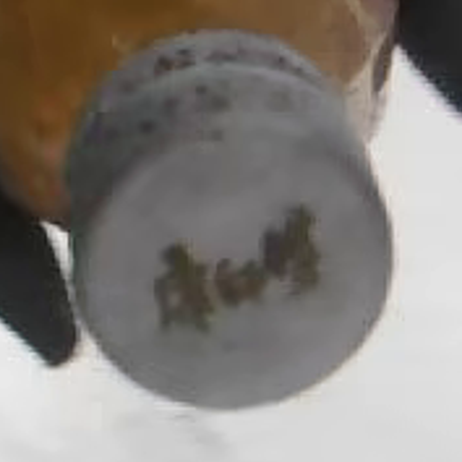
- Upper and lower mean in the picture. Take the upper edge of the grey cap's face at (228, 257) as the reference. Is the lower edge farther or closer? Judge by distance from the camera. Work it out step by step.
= Normal (right, down, forward): x=0.16, y=0.47, z=-0.87
Result: Farther.
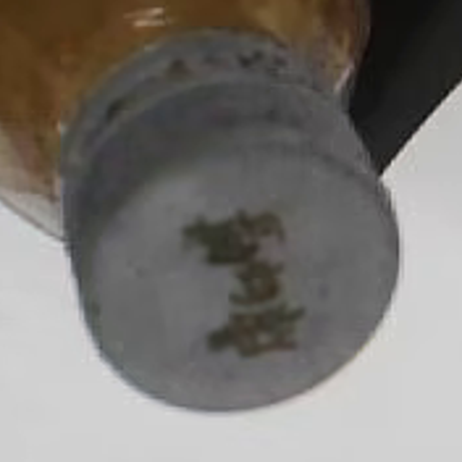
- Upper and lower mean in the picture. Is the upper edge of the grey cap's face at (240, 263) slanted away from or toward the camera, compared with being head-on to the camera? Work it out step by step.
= Normal (right, down, forward): x=0.21, y=0.50, z=-0.84
Result: Toward.
